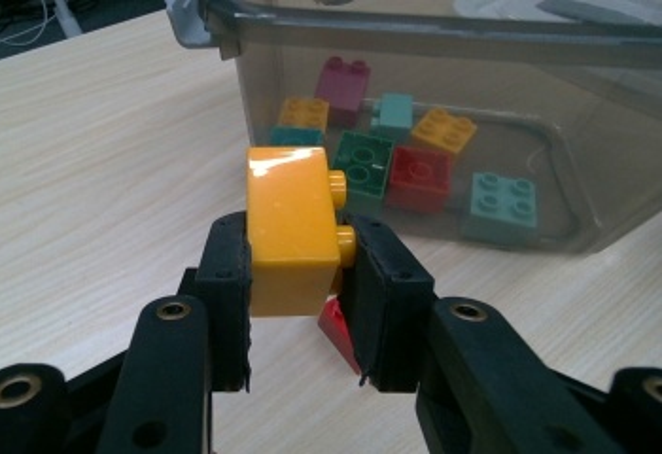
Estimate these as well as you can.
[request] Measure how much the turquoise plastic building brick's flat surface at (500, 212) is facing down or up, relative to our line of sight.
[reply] 55° down
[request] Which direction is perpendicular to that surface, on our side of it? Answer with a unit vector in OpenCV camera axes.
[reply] [-0.12, 0.84, -0.53]
